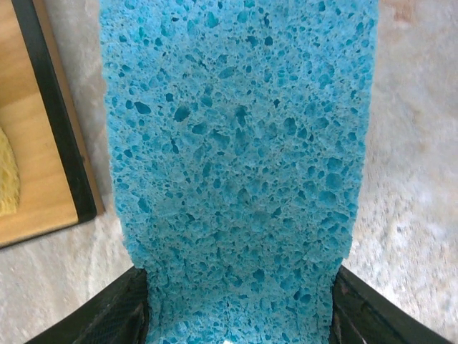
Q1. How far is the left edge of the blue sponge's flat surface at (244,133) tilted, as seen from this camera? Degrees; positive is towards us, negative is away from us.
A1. -1

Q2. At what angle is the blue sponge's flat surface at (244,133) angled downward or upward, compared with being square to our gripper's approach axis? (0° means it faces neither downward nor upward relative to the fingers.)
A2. upward by 16 deg

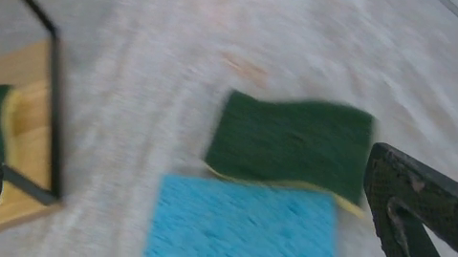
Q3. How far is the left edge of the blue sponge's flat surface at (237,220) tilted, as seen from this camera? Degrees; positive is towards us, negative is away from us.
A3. -8

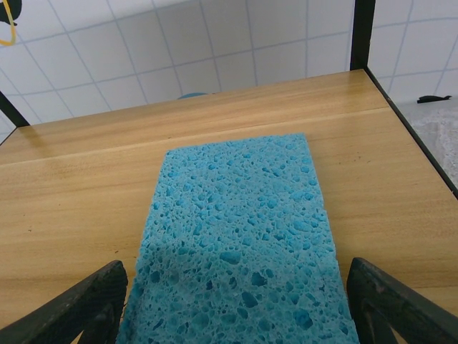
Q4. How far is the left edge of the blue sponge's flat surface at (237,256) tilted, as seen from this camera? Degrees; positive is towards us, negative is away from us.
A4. -8

